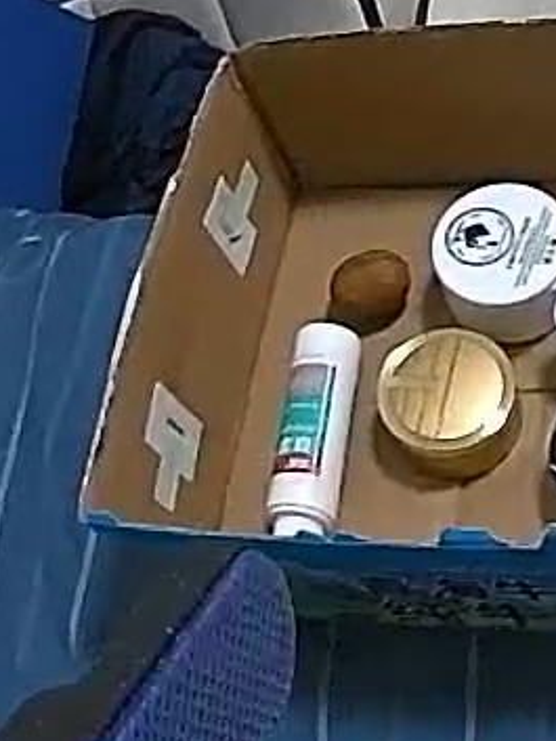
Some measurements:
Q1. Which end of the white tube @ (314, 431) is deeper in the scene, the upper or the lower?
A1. Upper

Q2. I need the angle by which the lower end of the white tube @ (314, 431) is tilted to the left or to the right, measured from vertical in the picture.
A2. 9° left

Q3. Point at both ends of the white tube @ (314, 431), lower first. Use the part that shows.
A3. (298, 540) and (333, 322)

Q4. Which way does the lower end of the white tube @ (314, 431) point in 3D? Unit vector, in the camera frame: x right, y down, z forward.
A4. (-0.18, 0.87, -0.46)

